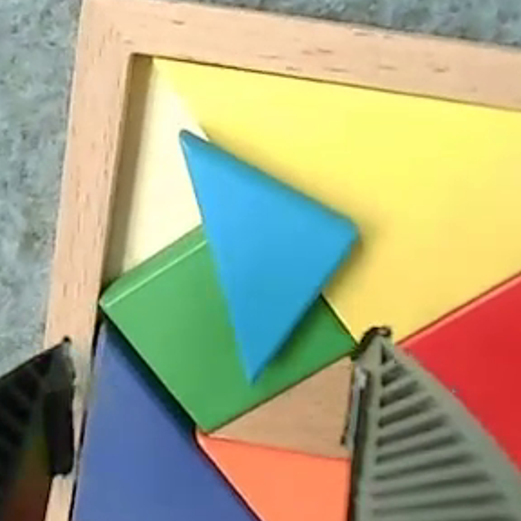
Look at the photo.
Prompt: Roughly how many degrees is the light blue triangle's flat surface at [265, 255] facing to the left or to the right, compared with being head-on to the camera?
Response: 3° left.

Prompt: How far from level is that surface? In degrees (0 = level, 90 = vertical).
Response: 5°.

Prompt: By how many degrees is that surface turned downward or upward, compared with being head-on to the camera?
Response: 22° down.

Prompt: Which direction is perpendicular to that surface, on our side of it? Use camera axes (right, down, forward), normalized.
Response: [-0.05, 0.39, -0.92]

